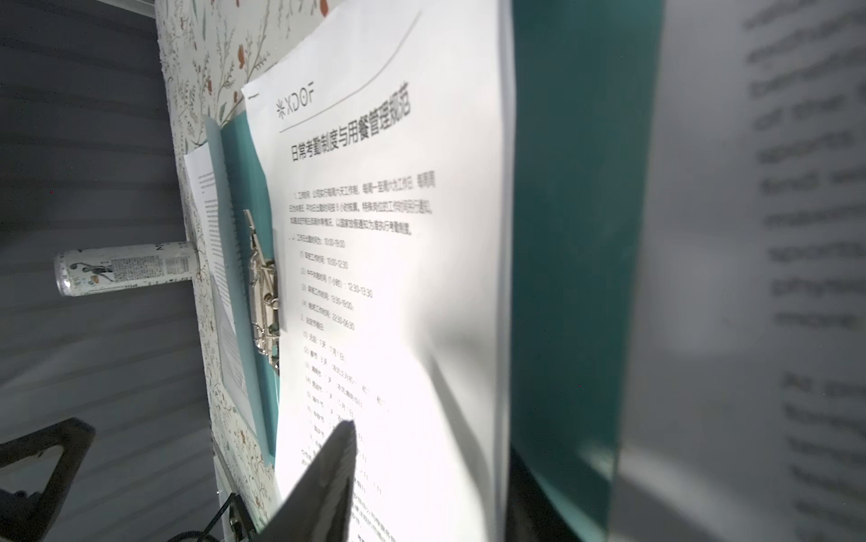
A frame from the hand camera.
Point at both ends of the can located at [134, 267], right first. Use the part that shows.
[196, 259] and [55, 277]
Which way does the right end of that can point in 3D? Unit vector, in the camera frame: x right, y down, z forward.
x=0.66, y=-0.17, z=0.73
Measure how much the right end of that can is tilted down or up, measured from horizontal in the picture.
7° up
